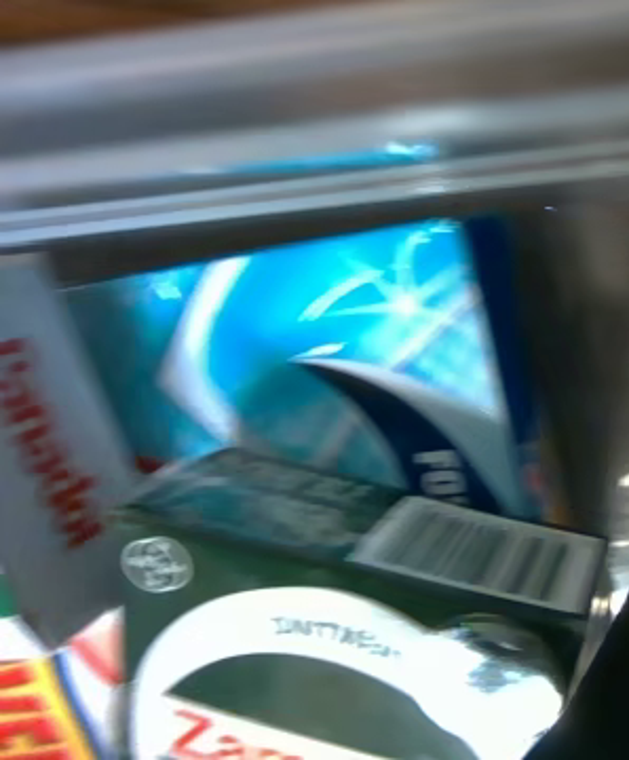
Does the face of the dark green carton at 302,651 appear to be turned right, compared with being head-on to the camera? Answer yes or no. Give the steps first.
Normal (right, down, forward): [-0.50, 0.19, -0.84]
Result: No

